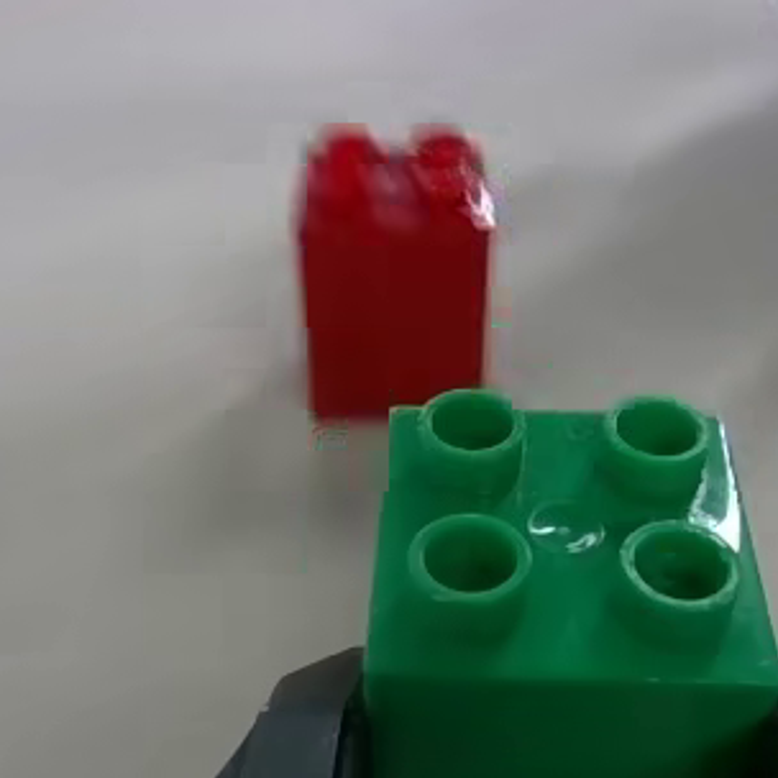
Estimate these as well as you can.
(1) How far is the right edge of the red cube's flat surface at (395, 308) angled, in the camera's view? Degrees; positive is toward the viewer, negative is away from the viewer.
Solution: -1
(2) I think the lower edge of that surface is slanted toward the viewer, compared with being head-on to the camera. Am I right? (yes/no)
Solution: no
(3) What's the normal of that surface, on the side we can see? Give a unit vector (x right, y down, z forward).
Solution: x=0.02, y=0.48, z=-0.88
